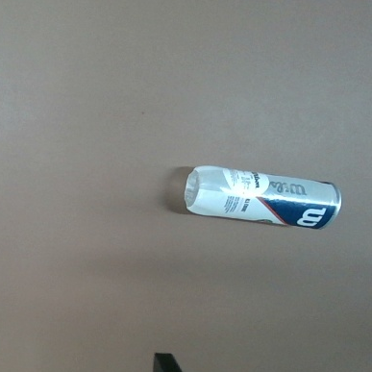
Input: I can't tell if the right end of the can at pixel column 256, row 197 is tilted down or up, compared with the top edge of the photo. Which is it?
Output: Down.
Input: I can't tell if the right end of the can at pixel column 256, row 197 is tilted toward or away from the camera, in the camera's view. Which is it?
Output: Away from the camera.
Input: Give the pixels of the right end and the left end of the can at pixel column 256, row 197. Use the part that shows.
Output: column 339, row 209 and column 185, row 187
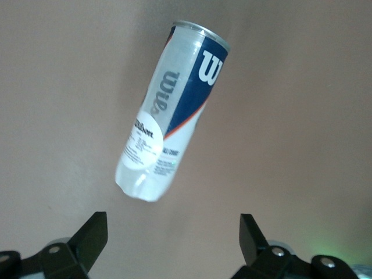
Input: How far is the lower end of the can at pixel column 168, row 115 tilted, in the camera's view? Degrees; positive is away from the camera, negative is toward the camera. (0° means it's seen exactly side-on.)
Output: 7
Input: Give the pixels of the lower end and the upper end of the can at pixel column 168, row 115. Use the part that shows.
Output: column 137, row 199 and column 202, row 26
